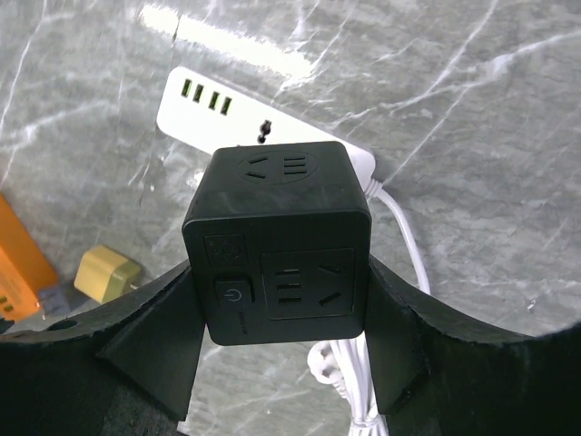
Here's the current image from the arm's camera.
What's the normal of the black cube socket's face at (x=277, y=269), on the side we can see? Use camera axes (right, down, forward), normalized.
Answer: [0.00, 0.49, -0.87]
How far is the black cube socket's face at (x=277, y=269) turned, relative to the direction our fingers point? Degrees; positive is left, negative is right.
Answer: -2
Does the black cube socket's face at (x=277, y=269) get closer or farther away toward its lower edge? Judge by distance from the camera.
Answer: farther away
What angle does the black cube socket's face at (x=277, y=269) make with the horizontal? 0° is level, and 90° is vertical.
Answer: 17°
